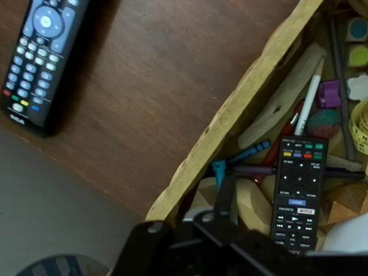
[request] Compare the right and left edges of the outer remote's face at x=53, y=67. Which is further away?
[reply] Left.
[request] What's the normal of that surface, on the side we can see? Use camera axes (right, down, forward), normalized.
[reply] x=-0.16, y=0.29, z=-0.94
